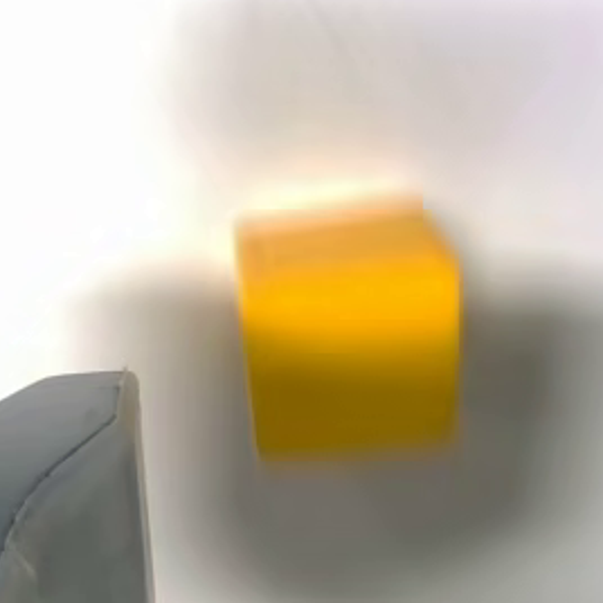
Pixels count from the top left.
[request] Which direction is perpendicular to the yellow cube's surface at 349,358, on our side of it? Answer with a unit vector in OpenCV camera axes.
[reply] [0.06, 0.36, -0.93]
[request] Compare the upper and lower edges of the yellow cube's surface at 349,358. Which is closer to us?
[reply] The upper edge
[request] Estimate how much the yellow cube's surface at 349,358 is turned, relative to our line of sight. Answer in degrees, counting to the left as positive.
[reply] -6
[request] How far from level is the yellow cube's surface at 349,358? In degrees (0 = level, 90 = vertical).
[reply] 2 deg
